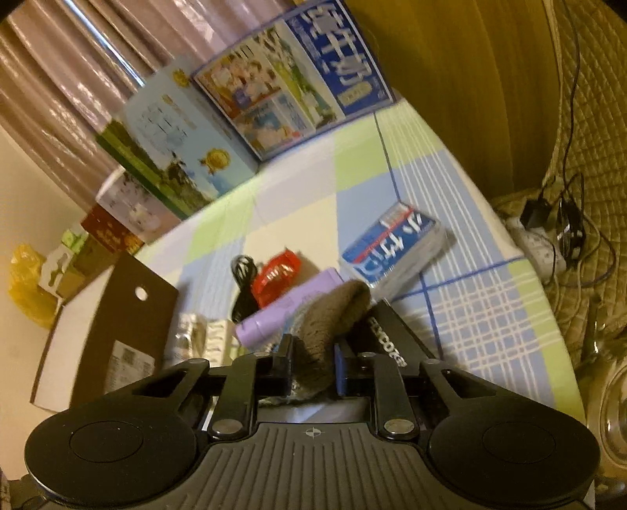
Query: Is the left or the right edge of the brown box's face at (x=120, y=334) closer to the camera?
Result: Left.
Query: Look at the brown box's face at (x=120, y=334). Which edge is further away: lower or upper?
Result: Upper.
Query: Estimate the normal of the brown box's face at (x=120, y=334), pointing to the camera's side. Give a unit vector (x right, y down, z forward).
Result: (0.88, -0.34, -0.33)
